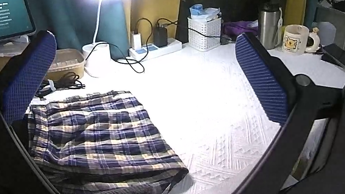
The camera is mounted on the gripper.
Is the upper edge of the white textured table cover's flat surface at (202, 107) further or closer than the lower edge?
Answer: Further.
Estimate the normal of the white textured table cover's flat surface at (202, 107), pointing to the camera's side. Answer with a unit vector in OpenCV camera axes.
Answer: (0.02, -0.76, -0.65)
